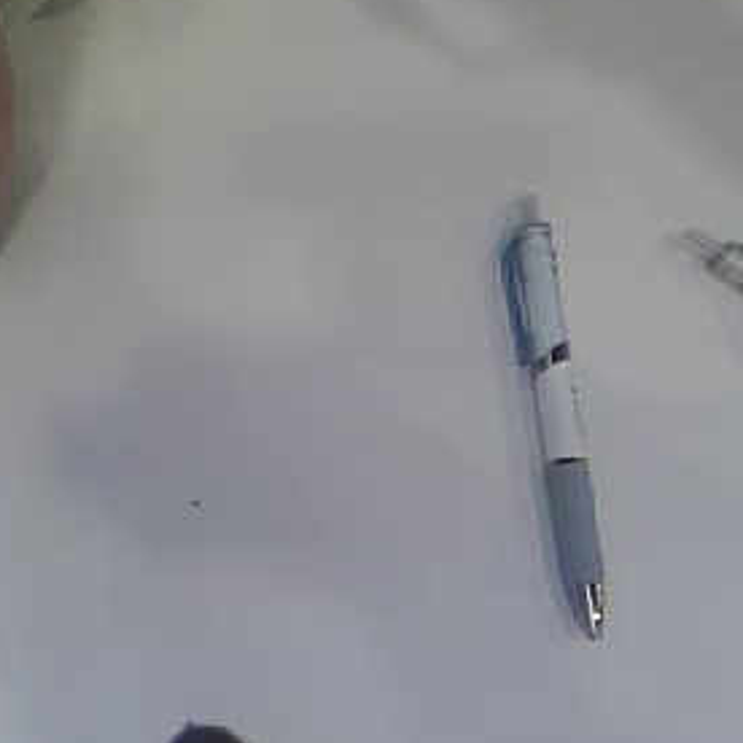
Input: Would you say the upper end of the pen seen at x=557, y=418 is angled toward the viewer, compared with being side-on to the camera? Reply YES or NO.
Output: NO
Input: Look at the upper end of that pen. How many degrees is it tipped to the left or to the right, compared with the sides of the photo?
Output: 10° to the left
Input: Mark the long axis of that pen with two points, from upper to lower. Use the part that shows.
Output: x=519, y=200 and x=596, y=639
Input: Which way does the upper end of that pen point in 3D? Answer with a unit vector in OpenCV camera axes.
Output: x=-0.12, y=-0.92, z=0.37
